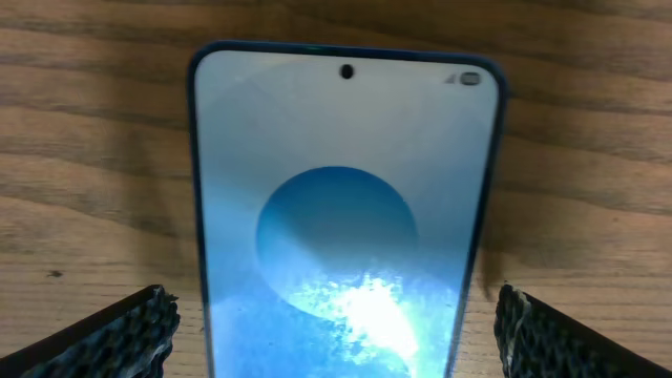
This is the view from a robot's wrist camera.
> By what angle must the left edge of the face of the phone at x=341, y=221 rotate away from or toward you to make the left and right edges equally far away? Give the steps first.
Normal (right, down, forward): [-0.01, 0.28, -0.96]
Result: turn it away from me by 1 degree
